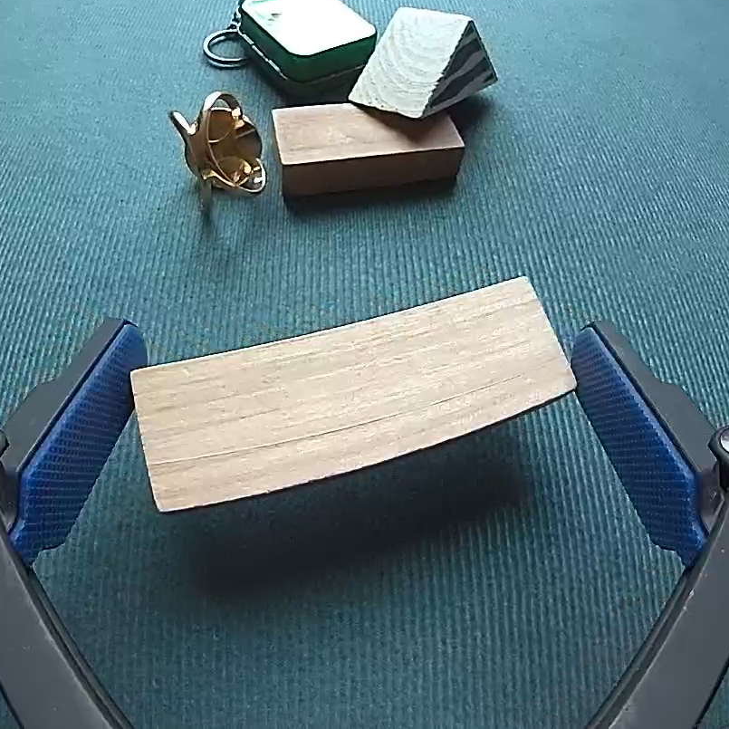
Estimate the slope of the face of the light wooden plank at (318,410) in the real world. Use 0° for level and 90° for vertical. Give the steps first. Normal (right, down, forward): (0.08, -0.34, -0.94)
Up: (0.07, -0.42, -0.91)
Result: 5 degrees.
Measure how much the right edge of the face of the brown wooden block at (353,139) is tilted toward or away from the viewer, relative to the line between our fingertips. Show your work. Normal (right, down, forward): (0.07, -0.41, -0.91)
Line between the fingertips: (1.00, 0.00, 0.03)
Result: Away from the viewer by 3 degrees.
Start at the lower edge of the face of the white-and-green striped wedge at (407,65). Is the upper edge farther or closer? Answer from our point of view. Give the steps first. Normal (right, down, forward): (-0.39, -0.09, -0.91)
Result: Farther.
